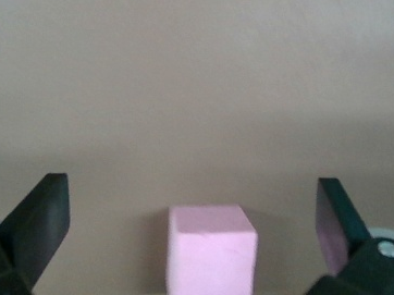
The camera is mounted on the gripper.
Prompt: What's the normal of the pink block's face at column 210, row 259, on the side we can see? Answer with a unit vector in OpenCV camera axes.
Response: x=0.11, y=0.22, z=-0.97

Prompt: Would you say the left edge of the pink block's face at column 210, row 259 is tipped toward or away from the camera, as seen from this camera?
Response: Toward.

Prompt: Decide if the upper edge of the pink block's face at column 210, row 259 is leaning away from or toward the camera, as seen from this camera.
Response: Toward.

